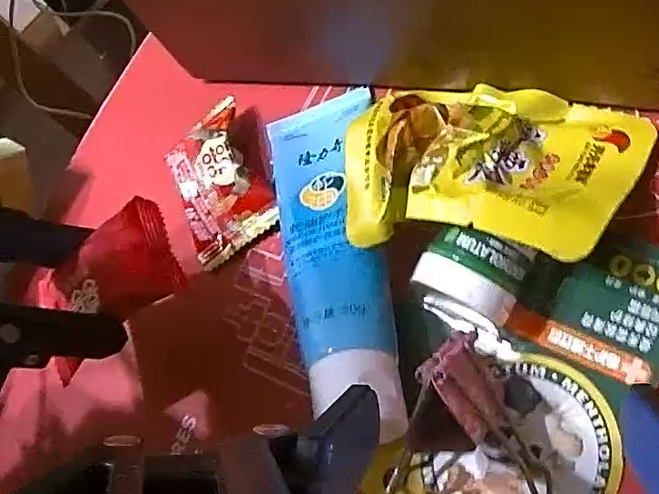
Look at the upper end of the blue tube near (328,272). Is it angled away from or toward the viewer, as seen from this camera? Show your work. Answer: Ends: upper (294,99); lower (371,444)
Axis, lower to upper (right, down, forward): (-0.16, -0.73, 0.67)
Result: Away.
